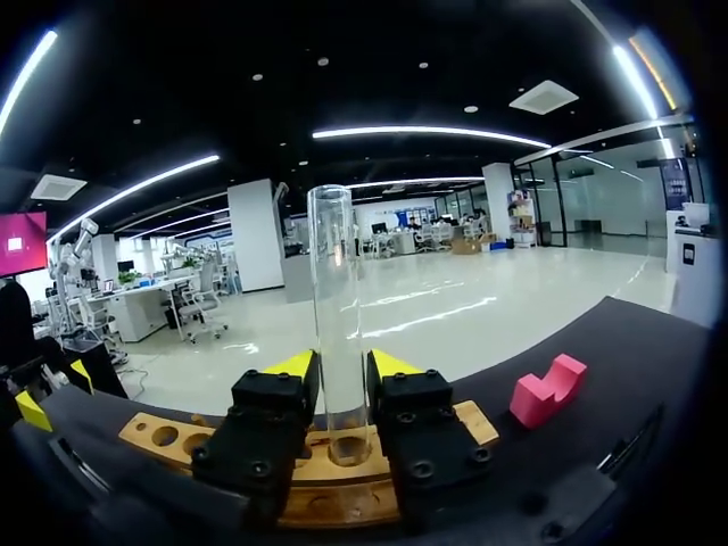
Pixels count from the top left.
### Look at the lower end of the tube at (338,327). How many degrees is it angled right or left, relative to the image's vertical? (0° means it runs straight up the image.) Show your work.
Ends: lower (351,465); upper (328,185)
Result: right by 5 degrees

